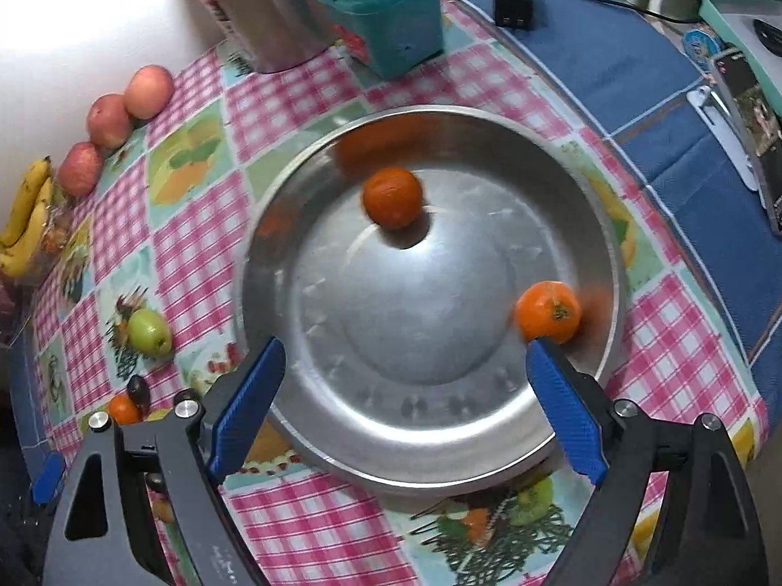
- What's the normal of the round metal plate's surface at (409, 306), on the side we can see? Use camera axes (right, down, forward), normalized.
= x=-0.21, y=-0.17, z=-0.96
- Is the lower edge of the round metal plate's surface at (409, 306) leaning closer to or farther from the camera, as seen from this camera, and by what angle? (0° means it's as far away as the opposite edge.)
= 7° closer to the camera
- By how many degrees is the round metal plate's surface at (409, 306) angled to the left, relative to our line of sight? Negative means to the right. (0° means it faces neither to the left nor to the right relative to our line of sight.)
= 9
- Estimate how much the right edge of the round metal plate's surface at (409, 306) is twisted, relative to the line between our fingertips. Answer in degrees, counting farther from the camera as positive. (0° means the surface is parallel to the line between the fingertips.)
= -10
